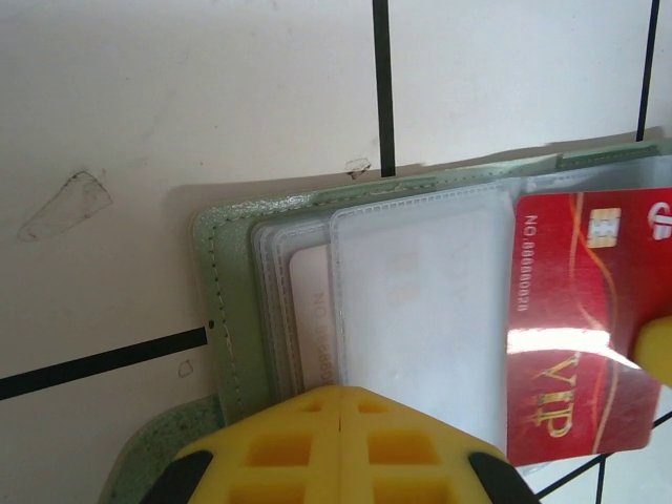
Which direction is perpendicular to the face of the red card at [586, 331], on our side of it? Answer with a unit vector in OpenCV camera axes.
[0.15, 0.25, -0.96]
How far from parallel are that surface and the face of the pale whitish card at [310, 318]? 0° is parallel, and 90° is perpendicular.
22 degrees
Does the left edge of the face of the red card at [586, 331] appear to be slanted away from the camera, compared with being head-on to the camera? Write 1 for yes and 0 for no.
0
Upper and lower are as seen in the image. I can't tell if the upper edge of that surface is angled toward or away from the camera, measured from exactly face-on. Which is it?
Toward the camera
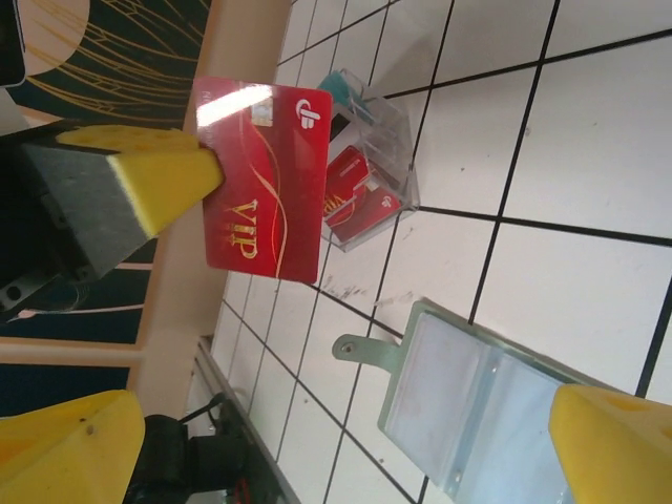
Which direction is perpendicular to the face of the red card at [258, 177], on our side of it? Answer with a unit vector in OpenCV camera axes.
[-0.25, 0.34, -0.90]
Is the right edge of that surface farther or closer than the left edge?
Closer
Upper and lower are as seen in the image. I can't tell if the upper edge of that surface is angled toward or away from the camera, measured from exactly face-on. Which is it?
Toward the camera
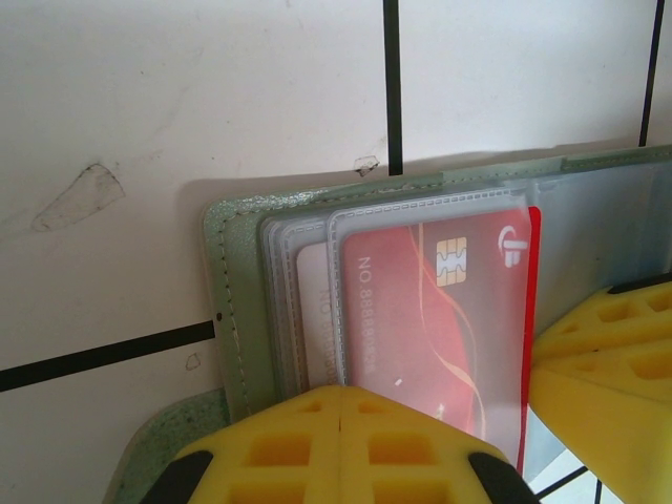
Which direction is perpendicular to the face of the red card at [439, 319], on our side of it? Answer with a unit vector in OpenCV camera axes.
[0.46, 0.18, -0.87]
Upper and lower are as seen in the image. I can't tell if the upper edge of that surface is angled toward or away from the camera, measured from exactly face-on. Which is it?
Toward the camera
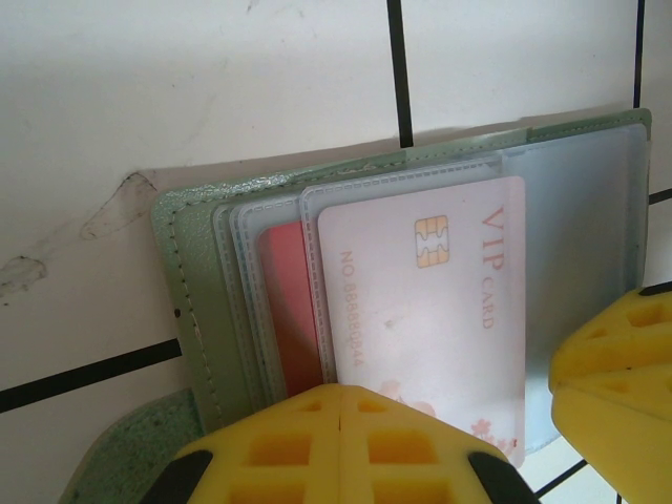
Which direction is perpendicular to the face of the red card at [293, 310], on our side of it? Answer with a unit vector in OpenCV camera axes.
[0.35, 0.17, -0.92]
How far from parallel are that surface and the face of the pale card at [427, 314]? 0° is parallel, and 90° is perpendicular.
6 degrees
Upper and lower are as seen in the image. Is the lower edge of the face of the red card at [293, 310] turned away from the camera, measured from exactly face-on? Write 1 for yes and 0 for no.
1
